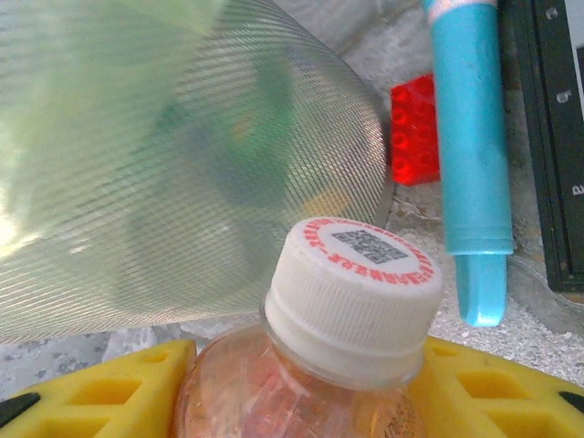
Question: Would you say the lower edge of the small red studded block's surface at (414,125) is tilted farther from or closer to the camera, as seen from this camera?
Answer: Closer to the camera

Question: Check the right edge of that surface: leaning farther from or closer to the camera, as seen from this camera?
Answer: Closer to the camera

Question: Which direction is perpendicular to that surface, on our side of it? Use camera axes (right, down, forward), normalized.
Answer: [-0.70, -0.10, -0.71]

